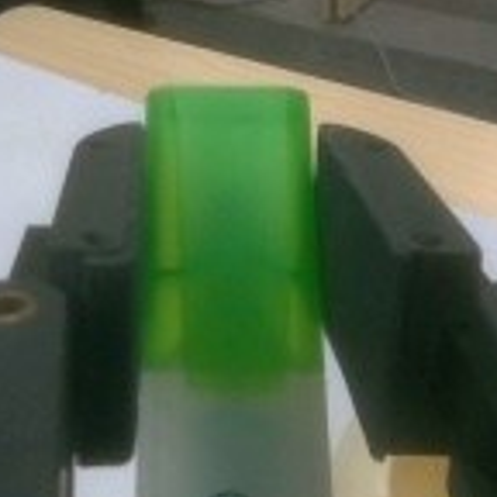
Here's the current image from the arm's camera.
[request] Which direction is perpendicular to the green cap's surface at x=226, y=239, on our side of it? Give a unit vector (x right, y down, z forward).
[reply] [0.11, -0.16, -0.98]
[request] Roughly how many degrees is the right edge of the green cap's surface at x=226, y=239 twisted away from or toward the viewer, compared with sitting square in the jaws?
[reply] 1 degree toward.
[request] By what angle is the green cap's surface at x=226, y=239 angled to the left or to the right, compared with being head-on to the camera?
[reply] 5 degrees right.
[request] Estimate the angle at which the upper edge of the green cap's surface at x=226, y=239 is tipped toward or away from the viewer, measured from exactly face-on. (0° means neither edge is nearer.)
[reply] 10 degrees away.
